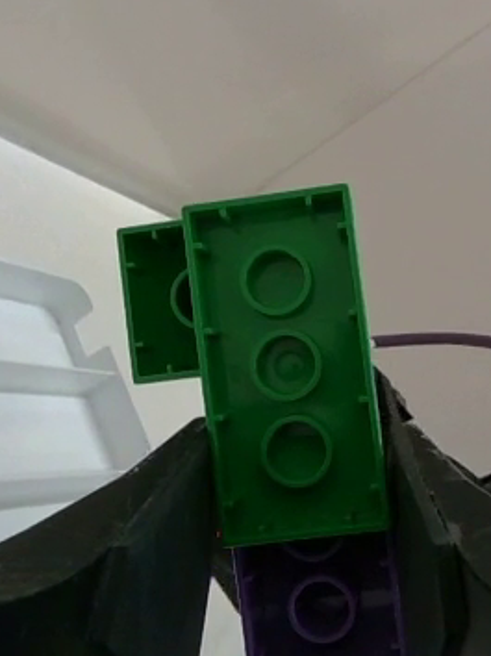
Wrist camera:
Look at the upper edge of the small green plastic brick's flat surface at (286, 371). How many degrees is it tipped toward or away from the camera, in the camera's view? away from the camera by 2 deg
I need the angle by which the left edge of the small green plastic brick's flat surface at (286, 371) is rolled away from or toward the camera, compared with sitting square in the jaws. away from the camera by 1 deg
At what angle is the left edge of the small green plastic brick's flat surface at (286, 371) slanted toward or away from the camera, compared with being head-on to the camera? away from the camera by 6 deg
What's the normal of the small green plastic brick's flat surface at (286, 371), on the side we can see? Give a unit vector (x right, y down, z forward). (-0.15, -0.09, -0.98)
